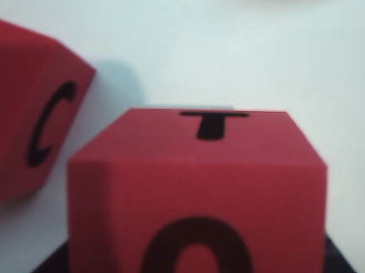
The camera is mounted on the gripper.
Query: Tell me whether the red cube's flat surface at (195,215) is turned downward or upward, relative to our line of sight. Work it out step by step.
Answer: Normal (right, down, forward): x=-0.11, y=0.24, z=-0.96
Result: downward
